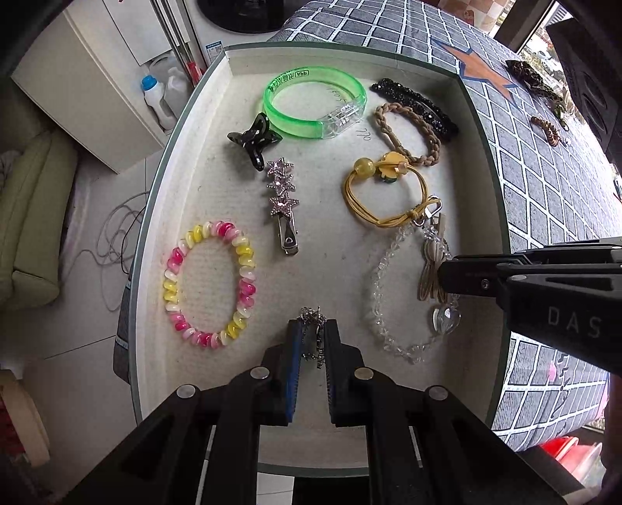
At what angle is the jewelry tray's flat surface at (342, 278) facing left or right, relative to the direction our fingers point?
0 deg
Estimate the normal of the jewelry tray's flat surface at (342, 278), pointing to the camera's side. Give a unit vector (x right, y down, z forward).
[0.00, -0.21, -0.98]
